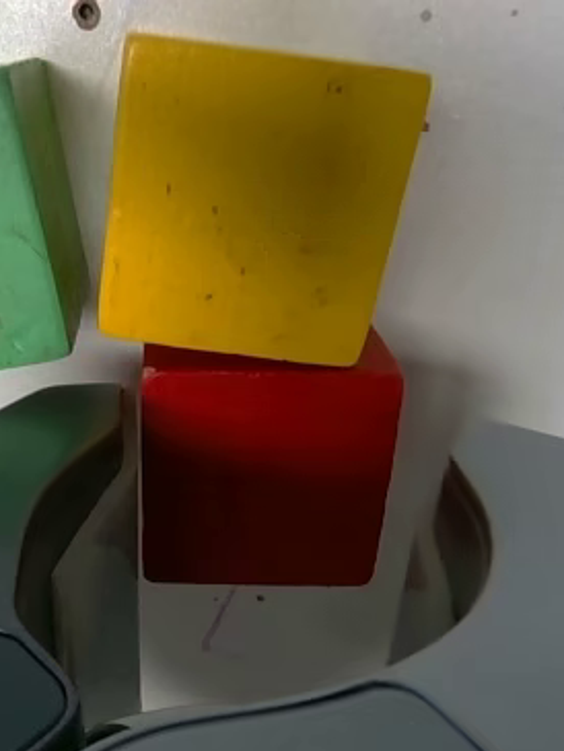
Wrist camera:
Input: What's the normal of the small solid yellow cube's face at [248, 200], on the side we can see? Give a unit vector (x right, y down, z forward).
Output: x=0.12, y=0.32, z=-0.94
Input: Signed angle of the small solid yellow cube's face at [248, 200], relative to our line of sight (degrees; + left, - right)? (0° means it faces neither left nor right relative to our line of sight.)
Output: -5
